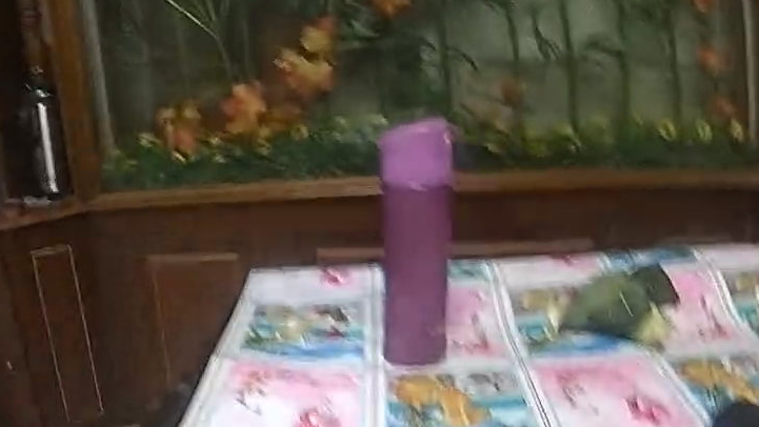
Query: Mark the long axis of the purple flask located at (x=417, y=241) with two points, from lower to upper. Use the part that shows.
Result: (x=411, y=365) and (x=416, y=118)
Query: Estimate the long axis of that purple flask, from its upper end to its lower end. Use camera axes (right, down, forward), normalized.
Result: x=0.00, y=0.96, z=0.28
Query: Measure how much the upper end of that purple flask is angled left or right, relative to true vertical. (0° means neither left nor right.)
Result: 1° left
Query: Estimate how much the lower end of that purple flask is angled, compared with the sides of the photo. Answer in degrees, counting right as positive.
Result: -1
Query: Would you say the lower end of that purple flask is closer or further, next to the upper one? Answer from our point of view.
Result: Further
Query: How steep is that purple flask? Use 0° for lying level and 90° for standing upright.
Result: 88°
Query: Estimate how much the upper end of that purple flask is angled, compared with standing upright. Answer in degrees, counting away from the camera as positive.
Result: -2
